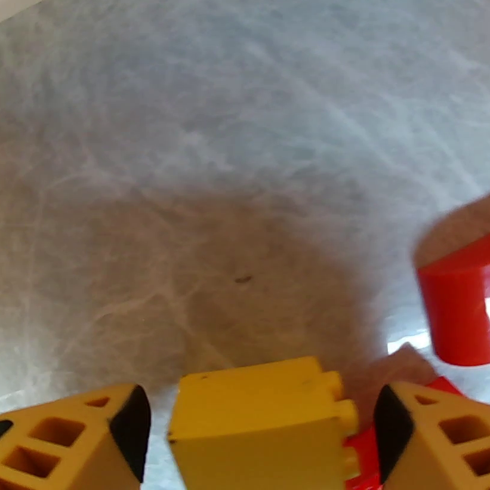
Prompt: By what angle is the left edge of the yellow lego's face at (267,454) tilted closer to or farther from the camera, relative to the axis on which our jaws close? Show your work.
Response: Normal (right, down, forward): (-0.02, 0.12, -0.99)
Line between the fingertips: (1.00, 0.00, 0.03)
Result: 3° farther

